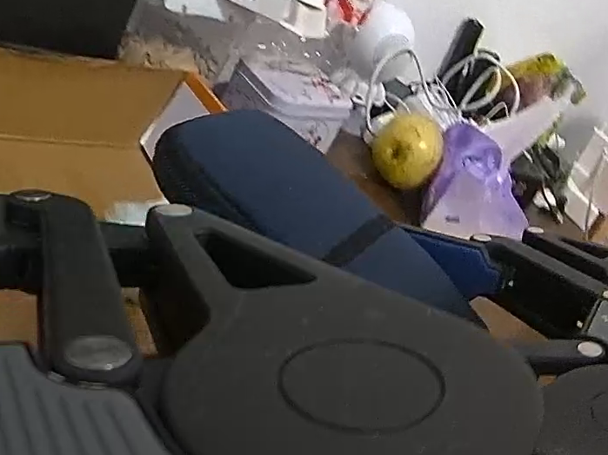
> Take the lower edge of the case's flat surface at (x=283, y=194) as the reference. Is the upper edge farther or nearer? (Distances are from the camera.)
farther
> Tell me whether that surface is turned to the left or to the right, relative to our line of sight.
to the right
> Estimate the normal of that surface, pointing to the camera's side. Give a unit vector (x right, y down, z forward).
(0.42, -0.69, -0.59)
